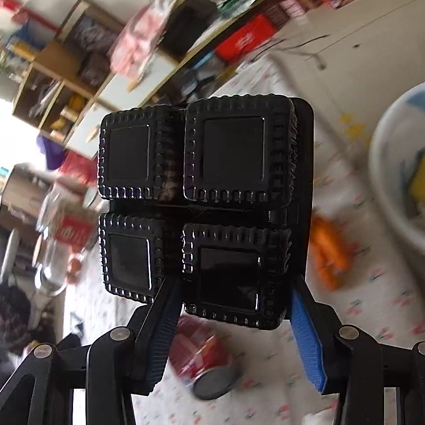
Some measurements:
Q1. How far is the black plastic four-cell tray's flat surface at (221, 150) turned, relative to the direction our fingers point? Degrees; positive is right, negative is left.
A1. -17

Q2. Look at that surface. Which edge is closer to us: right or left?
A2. the right edge

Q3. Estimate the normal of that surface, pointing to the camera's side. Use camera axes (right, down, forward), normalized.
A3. [-0.36, 0.08, -0.93]

